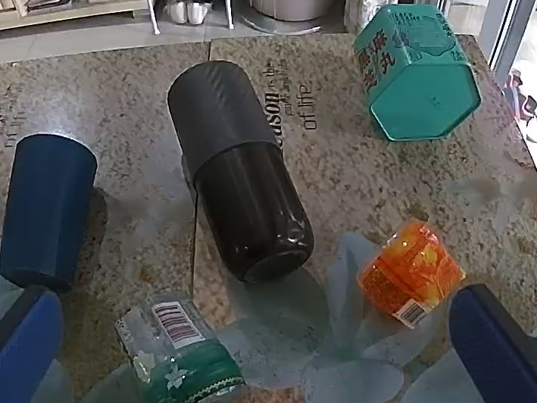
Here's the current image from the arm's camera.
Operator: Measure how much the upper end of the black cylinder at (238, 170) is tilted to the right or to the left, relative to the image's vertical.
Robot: Left by 19°
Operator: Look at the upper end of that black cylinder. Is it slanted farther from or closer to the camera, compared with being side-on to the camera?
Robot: Farther
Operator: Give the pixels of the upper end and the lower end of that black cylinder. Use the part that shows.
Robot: (202, 63) and (275, 278)
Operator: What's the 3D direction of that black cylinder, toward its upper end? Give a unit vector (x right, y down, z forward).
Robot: (-0.31, -0.86, 0.40)
